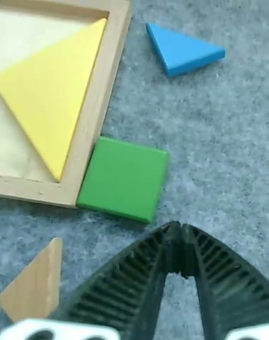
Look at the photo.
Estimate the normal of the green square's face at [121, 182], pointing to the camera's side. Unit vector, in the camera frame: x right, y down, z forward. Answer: (-0.16, -0.29, -0.94)
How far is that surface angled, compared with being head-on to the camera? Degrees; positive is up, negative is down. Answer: 15
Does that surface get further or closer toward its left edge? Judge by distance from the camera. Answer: Further.
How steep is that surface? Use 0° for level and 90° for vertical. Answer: 1°.
